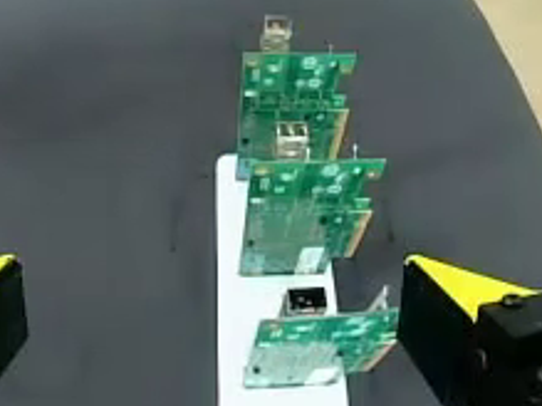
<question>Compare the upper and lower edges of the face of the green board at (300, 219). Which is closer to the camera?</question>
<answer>upper</answer>
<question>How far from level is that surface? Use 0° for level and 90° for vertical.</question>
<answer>90°</answer>
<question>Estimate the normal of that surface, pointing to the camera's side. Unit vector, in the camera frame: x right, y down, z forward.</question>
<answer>(0.04, 0.83, -0.55)</answer>
